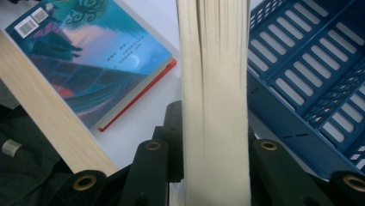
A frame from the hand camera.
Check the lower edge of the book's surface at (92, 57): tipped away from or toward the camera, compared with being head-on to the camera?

toward the camera

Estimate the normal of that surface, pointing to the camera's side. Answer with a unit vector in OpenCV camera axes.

(-0.04, -0.22, -0.97)

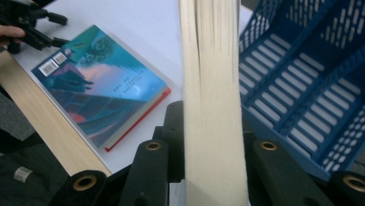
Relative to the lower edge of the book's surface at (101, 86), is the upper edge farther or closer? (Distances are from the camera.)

farther

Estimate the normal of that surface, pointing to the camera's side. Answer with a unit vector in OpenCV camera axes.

(-0.05, -0.38, -0.92)

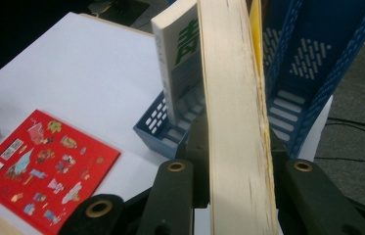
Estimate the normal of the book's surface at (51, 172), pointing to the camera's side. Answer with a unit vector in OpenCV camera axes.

(-0.17, -0.48, -0.86)

